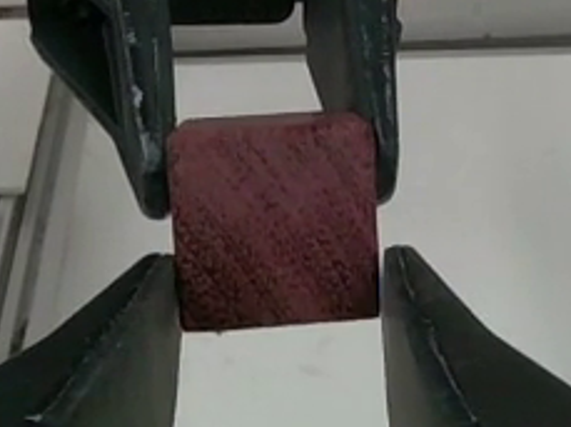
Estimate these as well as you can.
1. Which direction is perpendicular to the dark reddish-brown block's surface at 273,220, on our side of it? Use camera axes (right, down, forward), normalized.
x=0.02, y=0.17, z=-0.99
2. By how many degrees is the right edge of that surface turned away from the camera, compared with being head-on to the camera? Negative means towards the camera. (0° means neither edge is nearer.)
0
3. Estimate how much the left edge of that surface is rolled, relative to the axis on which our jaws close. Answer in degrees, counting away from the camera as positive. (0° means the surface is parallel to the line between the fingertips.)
-3
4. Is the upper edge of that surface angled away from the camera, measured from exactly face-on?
no
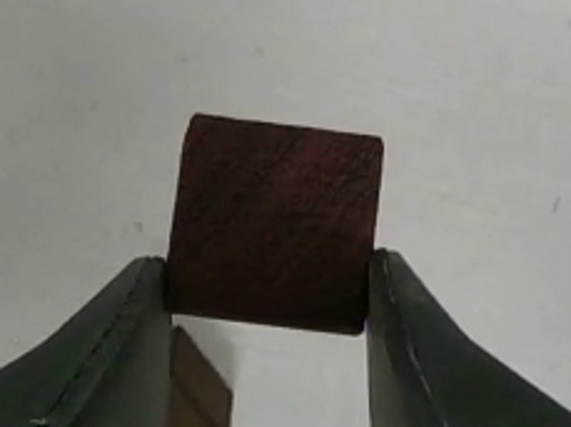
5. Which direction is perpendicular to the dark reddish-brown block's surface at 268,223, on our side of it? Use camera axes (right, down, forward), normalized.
x=0.02, y=-0.06, z=-1.00
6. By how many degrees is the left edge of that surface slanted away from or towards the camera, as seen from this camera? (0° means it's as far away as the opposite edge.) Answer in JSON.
{"direction": "none", "degrees": 0}
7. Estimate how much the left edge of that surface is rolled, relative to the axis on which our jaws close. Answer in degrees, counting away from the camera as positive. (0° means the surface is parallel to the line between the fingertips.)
-3
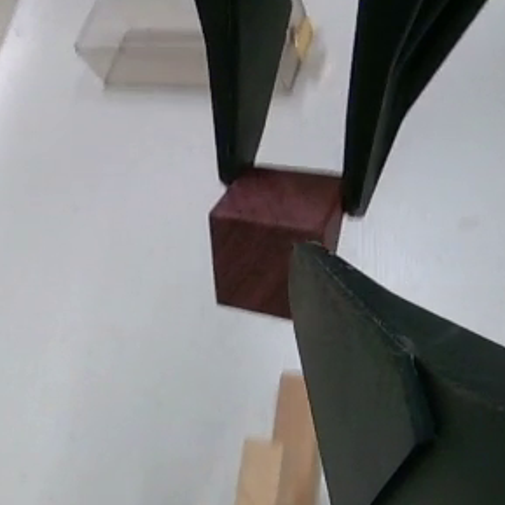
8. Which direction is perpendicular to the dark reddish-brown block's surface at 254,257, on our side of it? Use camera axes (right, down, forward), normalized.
x=-0.34, y=0.56, z=-0.76
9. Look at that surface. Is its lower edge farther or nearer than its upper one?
farther
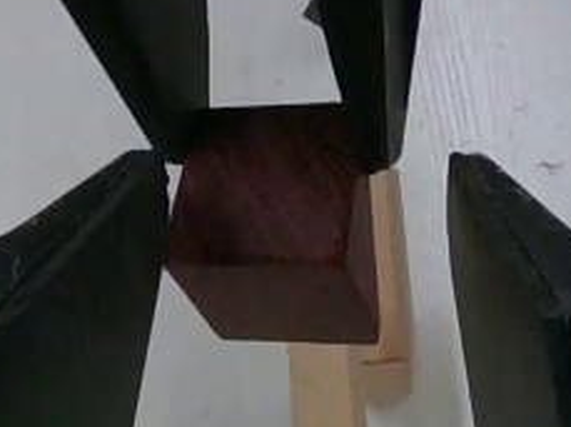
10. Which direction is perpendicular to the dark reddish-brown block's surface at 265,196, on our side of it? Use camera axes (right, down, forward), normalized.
x=-0.25, y=-0.49, z=-0.83
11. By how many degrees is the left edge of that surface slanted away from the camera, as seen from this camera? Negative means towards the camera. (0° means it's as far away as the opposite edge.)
18
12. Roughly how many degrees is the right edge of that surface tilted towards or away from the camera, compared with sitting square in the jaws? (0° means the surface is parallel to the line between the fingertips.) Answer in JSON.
{"direction": "towards", "degrees": 11}
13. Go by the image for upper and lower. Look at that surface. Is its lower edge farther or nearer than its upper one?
nearer
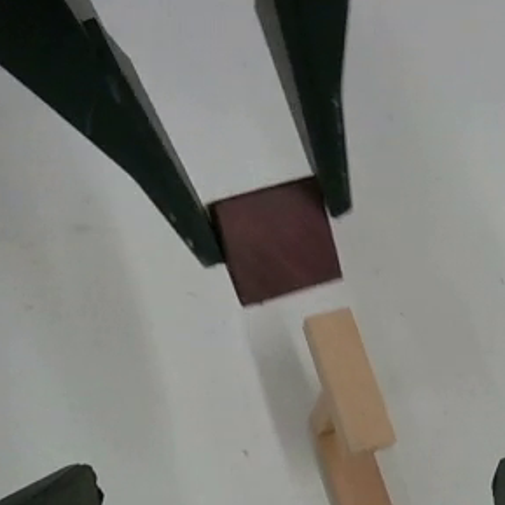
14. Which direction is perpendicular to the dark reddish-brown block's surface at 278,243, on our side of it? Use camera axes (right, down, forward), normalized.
x=0.06, y=-0.01, z=-1.00
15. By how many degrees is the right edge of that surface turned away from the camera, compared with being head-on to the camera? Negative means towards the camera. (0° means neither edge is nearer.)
6
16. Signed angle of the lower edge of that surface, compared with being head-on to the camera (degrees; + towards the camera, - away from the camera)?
1
